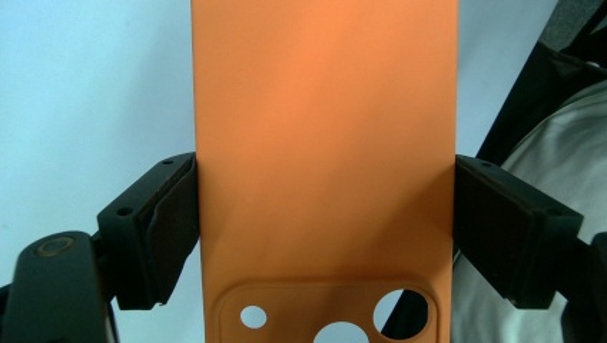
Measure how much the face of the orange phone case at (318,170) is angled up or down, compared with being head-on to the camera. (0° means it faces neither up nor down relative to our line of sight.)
Down by 3 degrees.
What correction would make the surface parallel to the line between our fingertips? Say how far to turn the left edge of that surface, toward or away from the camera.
Turn it toward the camera by 1 degree.
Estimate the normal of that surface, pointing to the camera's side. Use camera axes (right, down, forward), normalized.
[-0.01, 0.06, -1.00]
